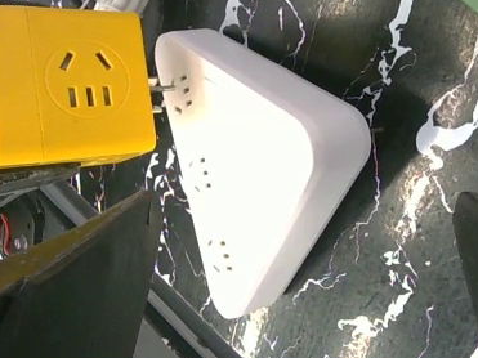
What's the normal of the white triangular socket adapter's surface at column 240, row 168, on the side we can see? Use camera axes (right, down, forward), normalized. [-0.83, 0.23, -0.51]
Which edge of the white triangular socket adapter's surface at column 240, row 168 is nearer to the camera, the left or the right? Right.
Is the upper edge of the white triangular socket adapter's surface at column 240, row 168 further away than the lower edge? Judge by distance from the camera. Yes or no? No.
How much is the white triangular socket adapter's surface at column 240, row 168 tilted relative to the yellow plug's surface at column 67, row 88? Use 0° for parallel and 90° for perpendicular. 87°.
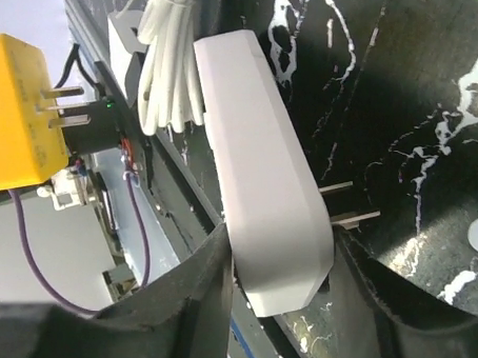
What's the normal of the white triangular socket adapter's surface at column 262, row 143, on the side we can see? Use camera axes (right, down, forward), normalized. [-0.11, -0.62, -0.77]
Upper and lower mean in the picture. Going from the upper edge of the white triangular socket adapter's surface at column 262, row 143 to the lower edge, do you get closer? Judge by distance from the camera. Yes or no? Yes.
